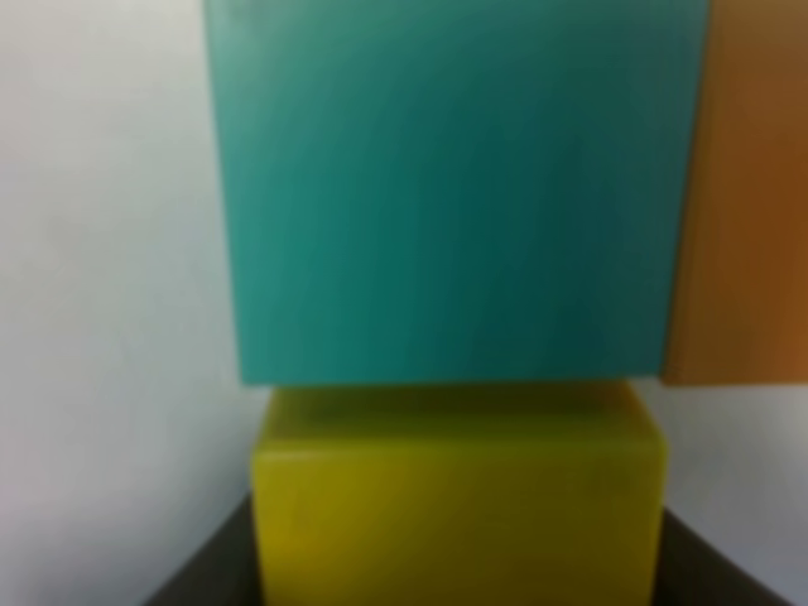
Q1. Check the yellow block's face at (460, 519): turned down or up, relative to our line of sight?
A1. down

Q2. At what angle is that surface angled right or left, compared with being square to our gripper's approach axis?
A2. 1° right

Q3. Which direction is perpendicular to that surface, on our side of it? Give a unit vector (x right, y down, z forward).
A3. (0.02, 0.36, -0.93)

